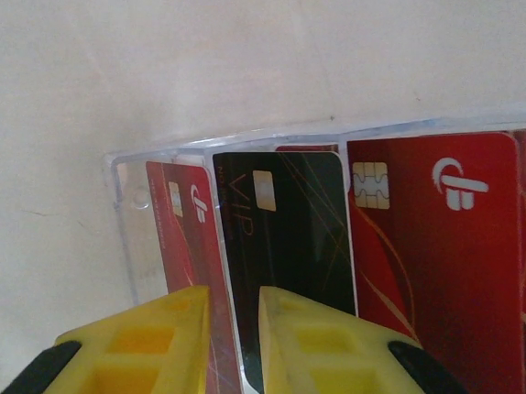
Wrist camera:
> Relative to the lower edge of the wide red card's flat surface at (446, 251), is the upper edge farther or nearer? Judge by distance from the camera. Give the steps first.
Normal (right, down, forward): x=-0.66, y=0.18, z=-0.73
Result: nearer
